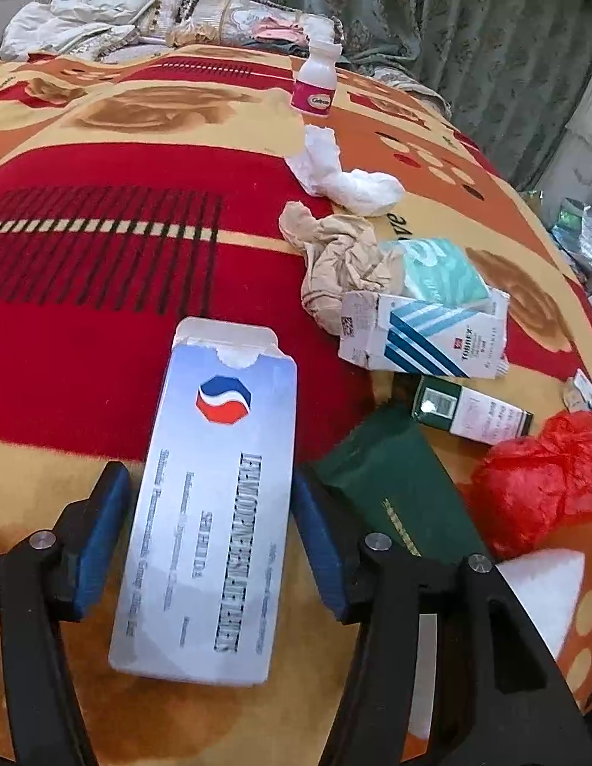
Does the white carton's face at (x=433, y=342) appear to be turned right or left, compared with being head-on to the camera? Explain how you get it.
Normal (right, down, forward): (0.21, 0.25, -0.95)
Result: right
